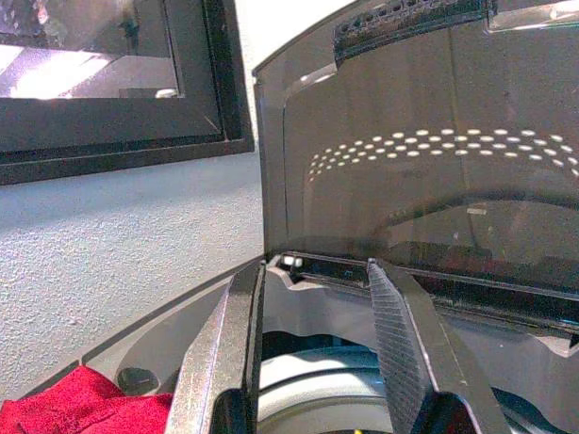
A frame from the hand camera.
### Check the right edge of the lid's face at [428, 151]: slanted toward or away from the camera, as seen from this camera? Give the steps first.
Normal (right, down, forward): x=-0.69, y=0.19, z=-0.70
Result: Toward

